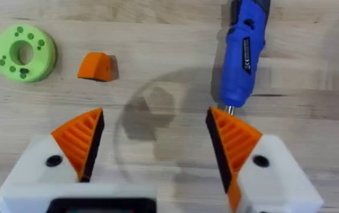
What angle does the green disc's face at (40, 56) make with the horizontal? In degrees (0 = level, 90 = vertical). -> 0 degrees
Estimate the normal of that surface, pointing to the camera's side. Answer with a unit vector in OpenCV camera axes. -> x=0.04, y=0.07, z=-1.00
